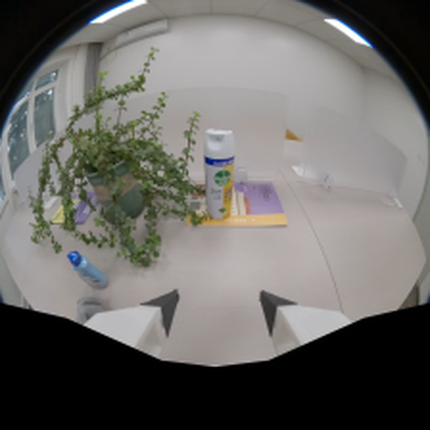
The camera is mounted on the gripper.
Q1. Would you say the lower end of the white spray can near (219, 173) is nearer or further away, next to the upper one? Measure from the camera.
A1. further away

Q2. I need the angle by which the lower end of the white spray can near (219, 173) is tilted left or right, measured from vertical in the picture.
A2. 0 deg

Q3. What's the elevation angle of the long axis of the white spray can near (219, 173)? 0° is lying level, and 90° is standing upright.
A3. 86 deg

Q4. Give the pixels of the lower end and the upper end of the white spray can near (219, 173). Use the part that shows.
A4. (218, 217) and (219, 129)

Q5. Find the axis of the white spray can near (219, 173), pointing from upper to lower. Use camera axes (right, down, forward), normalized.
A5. (0.01, 0.77, 0.63)

